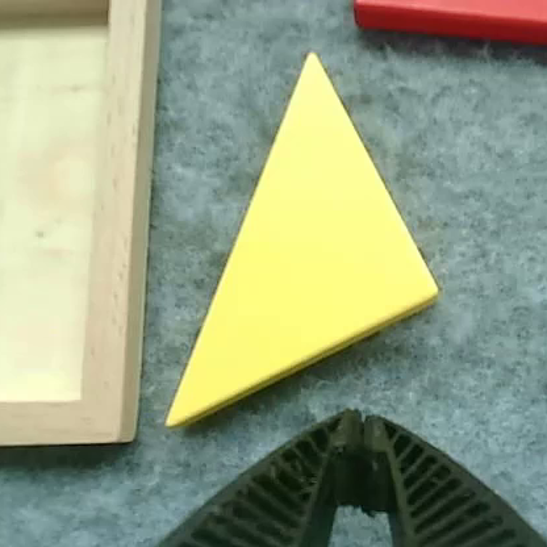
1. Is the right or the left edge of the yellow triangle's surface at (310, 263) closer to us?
The right edge.
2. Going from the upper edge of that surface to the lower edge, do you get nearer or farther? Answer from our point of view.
Nearer.
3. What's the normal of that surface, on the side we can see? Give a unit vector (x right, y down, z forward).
(-0.23, -0.24, -0.94)
